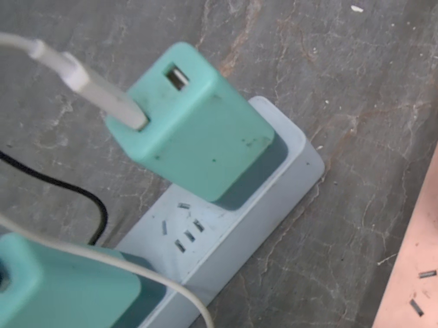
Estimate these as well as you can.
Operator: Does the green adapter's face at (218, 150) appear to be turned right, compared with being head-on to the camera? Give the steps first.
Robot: Normal (right, down, forward): (0.40, 0.51, -0.76)
Result: yes
